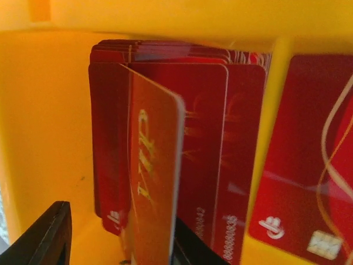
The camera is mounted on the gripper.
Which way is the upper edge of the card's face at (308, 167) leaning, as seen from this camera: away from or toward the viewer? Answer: Toward
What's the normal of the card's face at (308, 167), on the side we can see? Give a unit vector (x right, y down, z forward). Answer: x=-0.37, y=0.32, z=-0.87
